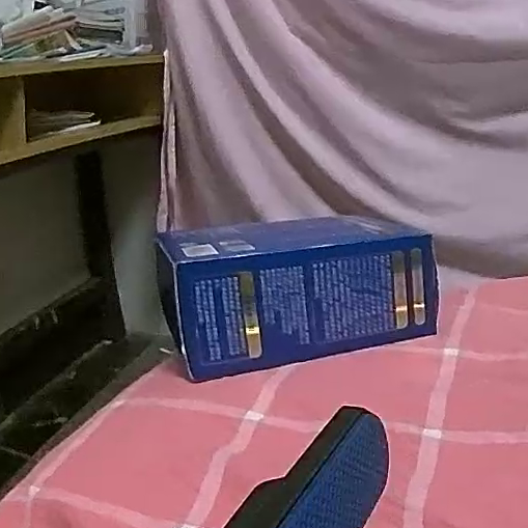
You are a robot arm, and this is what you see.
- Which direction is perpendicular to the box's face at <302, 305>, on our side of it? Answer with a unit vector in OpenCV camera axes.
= x=0.21, y=0.12, z=-0.97
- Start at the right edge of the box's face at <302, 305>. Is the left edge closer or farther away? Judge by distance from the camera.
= closer
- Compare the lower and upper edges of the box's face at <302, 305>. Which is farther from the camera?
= the lower edge
